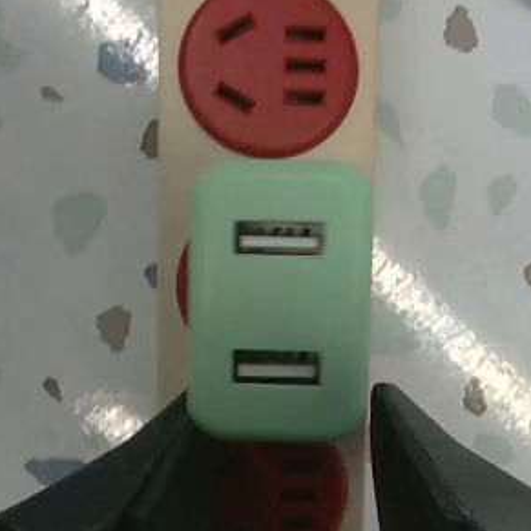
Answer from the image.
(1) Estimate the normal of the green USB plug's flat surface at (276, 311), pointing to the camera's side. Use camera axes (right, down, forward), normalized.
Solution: (-0.08, 0.06, -0.99)
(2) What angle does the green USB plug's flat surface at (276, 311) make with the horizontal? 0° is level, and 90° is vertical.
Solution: 7°
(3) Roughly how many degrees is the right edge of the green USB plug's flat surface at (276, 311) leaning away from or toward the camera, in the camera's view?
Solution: 4° toward the camera
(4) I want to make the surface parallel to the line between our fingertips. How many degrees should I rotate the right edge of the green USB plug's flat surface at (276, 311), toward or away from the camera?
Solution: turn it 2° away from the camera
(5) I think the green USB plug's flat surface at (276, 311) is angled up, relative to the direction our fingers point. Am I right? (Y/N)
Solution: Y
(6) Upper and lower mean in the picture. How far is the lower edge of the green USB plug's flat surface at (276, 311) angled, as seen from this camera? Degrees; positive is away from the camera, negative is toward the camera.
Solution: 7
